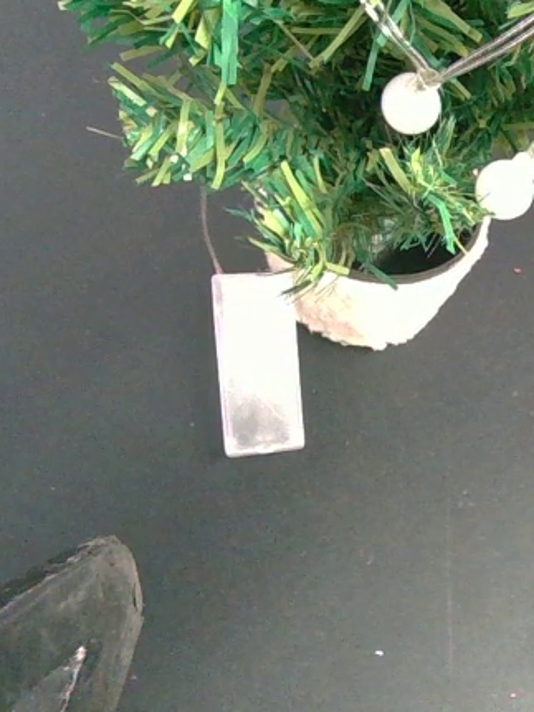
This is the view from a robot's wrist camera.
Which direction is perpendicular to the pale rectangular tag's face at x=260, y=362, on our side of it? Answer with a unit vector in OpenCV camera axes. x=0.13, y=-0.13, z=-0.98
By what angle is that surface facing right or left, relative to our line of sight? right by 7 degrees
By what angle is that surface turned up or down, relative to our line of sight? up by 7 degrees
